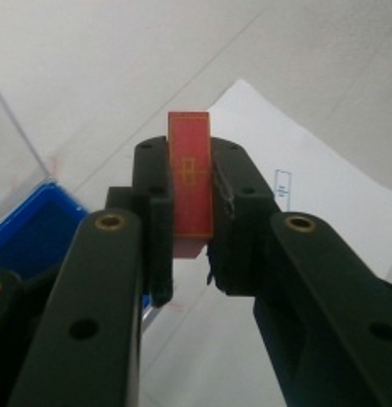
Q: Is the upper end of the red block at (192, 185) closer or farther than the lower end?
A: Farther
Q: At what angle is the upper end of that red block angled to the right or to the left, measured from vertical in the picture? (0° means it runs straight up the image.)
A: 1 degree left
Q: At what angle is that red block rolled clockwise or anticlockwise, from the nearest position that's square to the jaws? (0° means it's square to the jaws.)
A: 0 degrees
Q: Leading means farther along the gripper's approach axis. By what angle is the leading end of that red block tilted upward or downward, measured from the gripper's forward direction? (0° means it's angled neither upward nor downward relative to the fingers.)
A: 63 degrees up
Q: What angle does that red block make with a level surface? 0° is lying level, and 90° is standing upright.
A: 15 degrees
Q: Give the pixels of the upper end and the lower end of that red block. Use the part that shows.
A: (190, 111) and (194, 256)
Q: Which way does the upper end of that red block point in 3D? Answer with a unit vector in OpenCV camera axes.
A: (-0.02, -0.99, 0.16)
